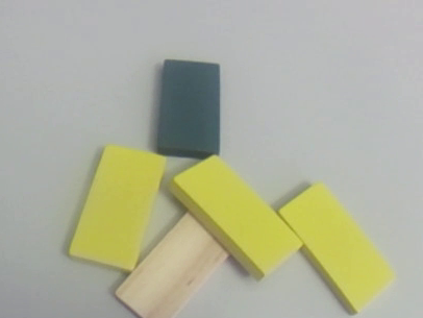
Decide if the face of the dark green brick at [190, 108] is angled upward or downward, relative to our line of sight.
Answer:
Up
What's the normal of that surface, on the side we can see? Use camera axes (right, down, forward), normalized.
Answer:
[0.09, -0.51, -0.86]
